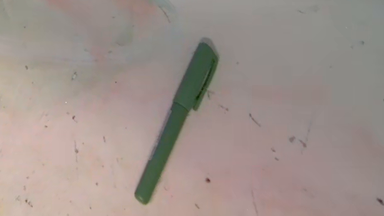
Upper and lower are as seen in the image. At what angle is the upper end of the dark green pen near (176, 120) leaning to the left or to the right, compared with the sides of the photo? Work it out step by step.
Ends: upper (213, 43); lower (138, 200)
Result: 26° right
